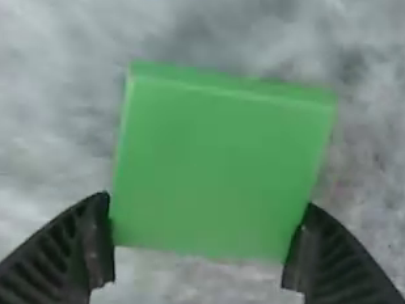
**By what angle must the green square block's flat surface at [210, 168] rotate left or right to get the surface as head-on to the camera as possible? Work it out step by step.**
Normal (right, down, forward): [0.01, 0.48, -0.88]
Result: turn it left by 1 deg

